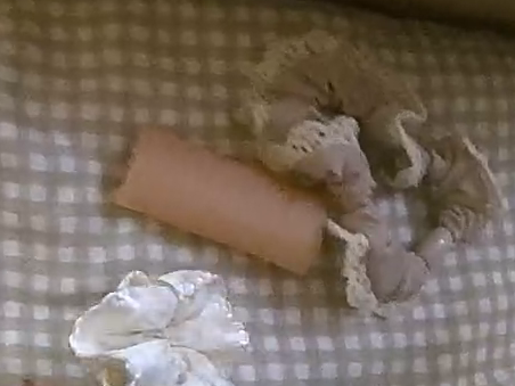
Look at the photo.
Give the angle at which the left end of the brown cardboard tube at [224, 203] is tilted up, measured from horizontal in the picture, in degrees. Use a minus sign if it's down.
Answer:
23
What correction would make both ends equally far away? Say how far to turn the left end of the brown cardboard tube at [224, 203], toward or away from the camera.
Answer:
turn it away from the camera by 3°
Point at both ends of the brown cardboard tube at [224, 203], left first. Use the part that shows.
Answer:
[126, 162] and [322, 245]
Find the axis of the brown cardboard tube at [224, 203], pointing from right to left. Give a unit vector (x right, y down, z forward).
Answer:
[-0.92, -0.39, -0.10]
